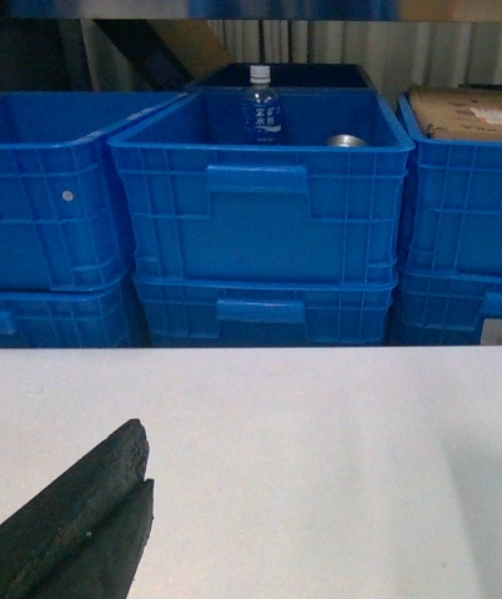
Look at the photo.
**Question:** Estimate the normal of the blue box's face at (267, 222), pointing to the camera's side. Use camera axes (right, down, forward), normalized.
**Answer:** [-0.12, 0.53, -0.84]

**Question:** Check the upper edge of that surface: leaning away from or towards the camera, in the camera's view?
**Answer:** Towards.

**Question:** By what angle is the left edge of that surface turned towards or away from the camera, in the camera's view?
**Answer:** Away by 6°.

